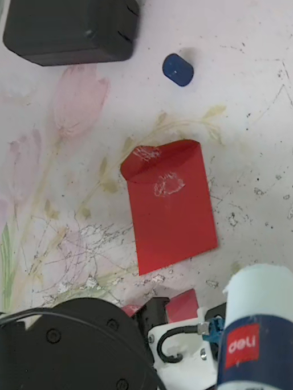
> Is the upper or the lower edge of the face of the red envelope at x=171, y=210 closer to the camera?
lower
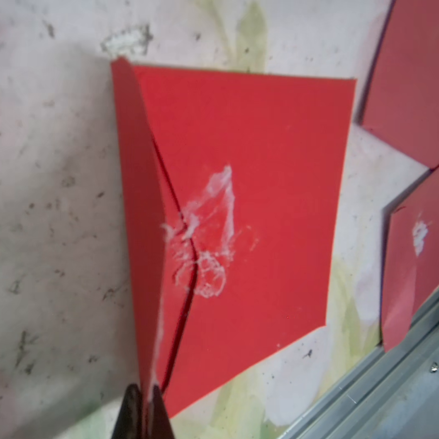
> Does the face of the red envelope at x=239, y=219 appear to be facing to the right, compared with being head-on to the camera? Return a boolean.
true
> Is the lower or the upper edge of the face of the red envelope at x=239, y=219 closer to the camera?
upper
